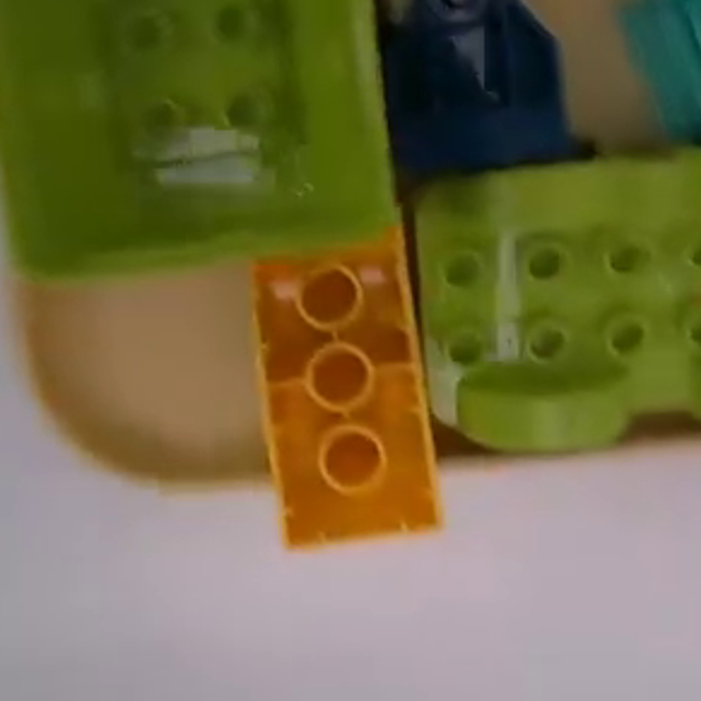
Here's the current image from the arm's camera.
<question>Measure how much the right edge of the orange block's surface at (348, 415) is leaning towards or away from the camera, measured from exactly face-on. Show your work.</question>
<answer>Normal (right, down, forward): x=0.03, y=0.08, z=-1.00
Result: 2° away</answer>
